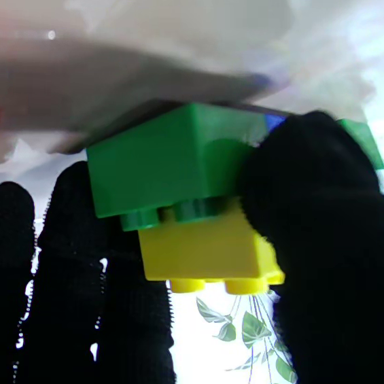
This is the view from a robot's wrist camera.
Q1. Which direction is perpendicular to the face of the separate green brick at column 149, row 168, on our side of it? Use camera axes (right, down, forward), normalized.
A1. [-0.43, 0.04, -0.90]

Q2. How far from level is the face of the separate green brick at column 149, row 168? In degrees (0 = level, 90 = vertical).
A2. 86°.

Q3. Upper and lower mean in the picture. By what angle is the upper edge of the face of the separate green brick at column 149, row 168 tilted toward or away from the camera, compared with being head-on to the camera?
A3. 0°.

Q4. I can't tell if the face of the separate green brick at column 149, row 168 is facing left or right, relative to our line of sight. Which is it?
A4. Left.

